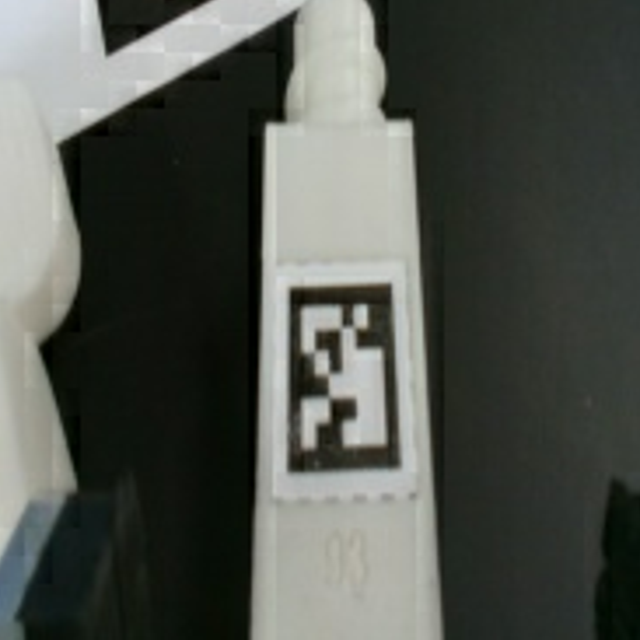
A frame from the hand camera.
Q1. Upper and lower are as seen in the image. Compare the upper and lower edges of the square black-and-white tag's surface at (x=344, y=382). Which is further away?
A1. the upper edge

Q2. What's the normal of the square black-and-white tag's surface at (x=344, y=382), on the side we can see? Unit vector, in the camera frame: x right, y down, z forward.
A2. x=-0.03, y=-0.40, z=-0.91

